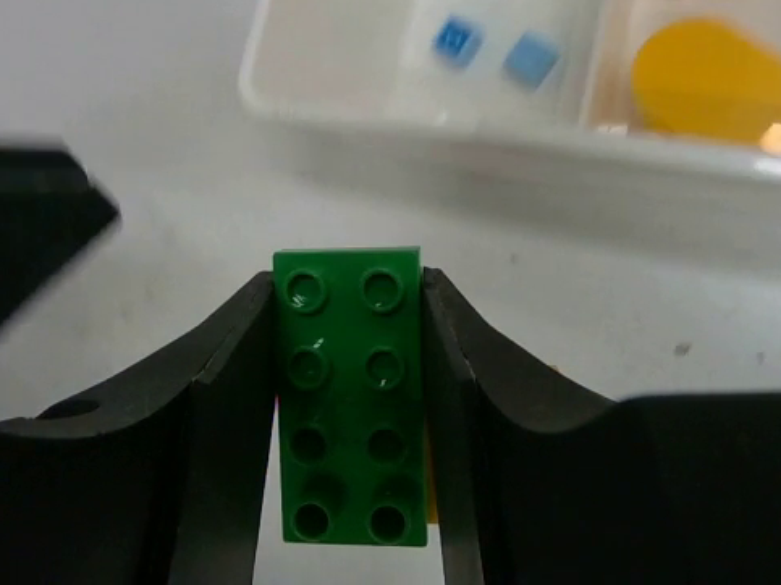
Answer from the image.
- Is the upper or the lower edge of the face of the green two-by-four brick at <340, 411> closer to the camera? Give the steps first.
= Normal (right, down, forward): x=-0.09, y=0.15, z=-0.98
Result: the upper edge
